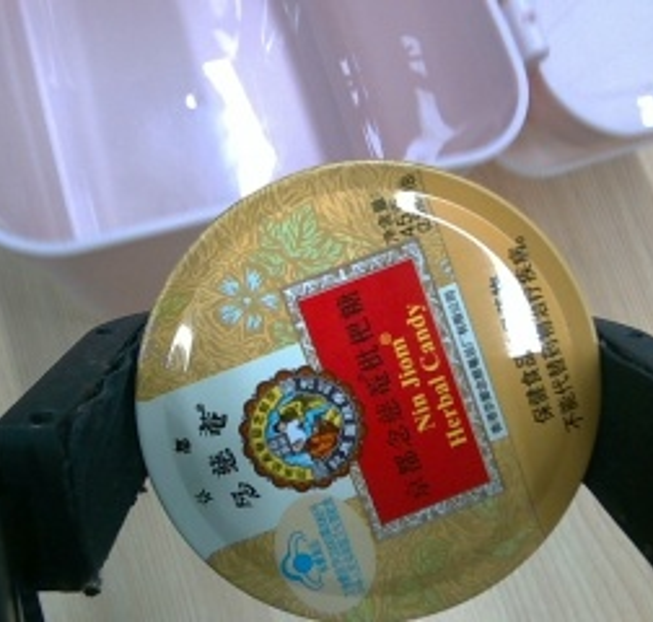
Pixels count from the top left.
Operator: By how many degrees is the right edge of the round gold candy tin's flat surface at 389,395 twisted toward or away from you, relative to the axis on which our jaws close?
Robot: 2 degrees away.
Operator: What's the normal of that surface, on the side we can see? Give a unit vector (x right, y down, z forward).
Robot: [0.06, 0.02, -1.00]
